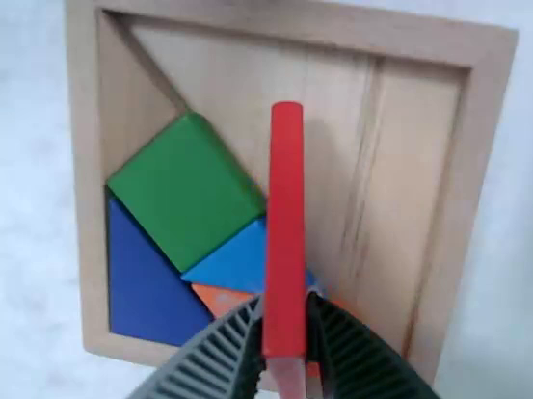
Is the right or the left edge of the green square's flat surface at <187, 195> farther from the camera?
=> the left edge
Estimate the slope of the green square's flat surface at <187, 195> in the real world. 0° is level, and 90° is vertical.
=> 3°
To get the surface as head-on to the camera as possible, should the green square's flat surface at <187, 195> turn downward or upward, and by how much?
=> turn it upward by 13°
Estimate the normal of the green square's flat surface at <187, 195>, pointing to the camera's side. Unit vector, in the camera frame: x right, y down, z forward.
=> (-0.19, 0.21, -0.96)
